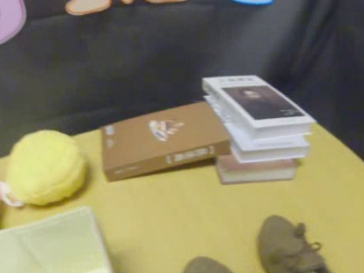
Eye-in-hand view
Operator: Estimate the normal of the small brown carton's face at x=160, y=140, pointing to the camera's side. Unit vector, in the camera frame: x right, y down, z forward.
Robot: x=-0.13, y=-0.80, z=-0.59
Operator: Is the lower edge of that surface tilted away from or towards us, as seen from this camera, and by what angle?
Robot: 53 degrees towards us.
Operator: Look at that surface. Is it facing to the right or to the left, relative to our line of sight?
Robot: To the left.
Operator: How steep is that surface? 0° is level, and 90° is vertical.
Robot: 7 degrees.
